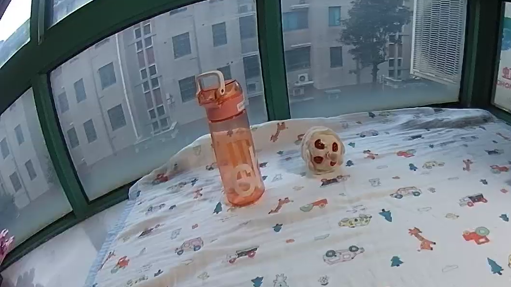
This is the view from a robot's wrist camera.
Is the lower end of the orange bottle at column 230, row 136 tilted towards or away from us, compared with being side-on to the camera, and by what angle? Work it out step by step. Ends: lower column 248, row 204; upper column 217, row 68
Axis, upper to lower (right, down, forward): (0.22, 0.92, 0.32)
Result: 17 deg away from us.
